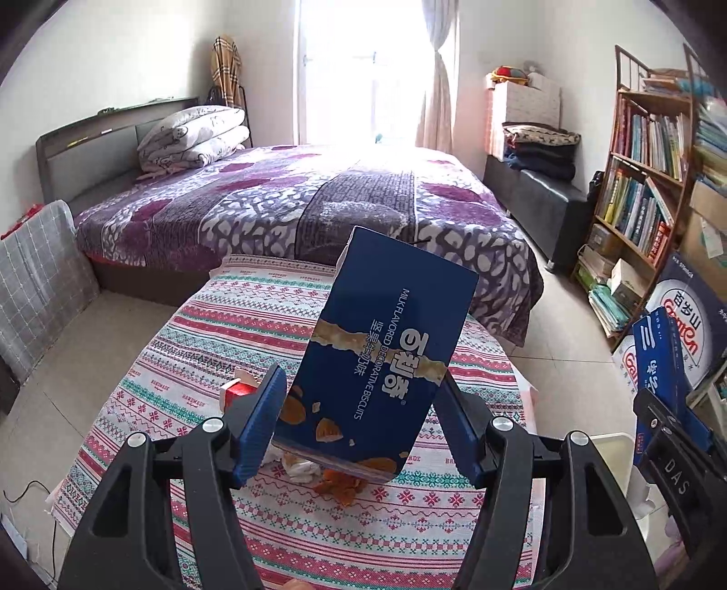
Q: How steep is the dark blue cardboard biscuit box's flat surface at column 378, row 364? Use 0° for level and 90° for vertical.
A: 46°.
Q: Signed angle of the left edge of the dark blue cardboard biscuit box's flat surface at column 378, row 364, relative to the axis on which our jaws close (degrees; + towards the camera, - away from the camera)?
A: -3
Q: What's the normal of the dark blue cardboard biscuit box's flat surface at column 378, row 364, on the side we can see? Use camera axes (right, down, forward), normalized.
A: (-0.02, -0.10, -0.99)
